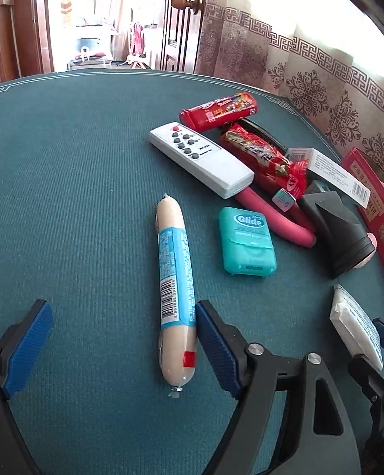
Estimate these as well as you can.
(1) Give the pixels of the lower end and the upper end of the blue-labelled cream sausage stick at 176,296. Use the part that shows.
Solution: 175,398 and 169,194
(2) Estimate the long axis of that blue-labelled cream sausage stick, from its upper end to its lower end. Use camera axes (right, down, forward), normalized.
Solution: [0.11, 0.83, -0.55]
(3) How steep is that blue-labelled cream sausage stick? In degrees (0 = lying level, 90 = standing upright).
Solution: 2°
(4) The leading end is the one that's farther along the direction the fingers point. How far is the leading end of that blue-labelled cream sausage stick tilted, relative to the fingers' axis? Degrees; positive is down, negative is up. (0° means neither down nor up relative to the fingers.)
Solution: -42
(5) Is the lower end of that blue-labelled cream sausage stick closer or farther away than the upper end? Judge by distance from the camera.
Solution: closer
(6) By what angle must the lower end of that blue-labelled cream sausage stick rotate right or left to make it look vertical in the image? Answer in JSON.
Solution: {"turn": "left", "degrees": 2}
